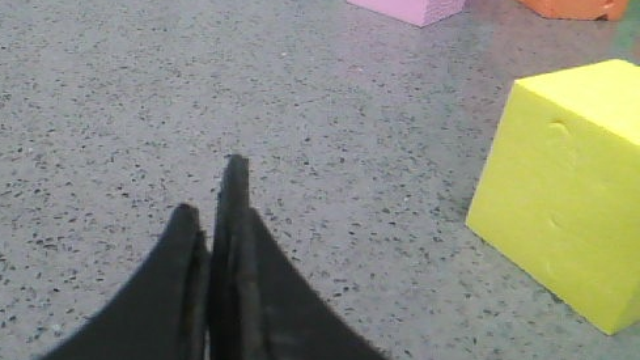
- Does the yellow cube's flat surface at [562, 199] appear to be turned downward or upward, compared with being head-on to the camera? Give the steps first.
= Normal (right, down, forward): (-0.80, 0.20, -0.57)
Result: downward
